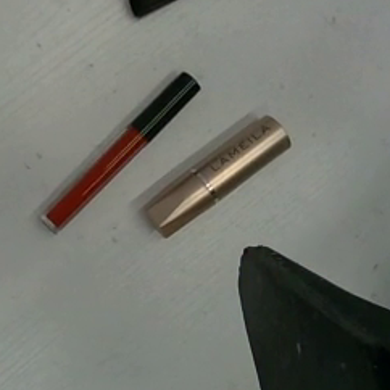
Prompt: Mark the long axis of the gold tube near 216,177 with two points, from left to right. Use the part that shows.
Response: 152,226 and 282,127

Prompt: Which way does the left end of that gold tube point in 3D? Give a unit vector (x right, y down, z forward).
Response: (-0.78, 0.60, -0.17)

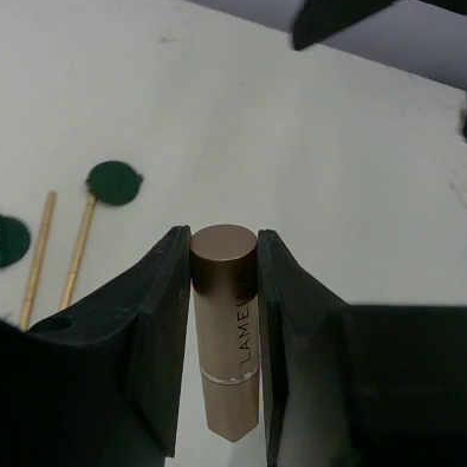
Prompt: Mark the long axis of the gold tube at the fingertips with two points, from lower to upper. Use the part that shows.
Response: 233,441 and 221,225

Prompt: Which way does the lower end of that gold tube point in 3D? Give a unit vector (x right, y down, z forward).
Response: (0.03, 0.85, 0.53)

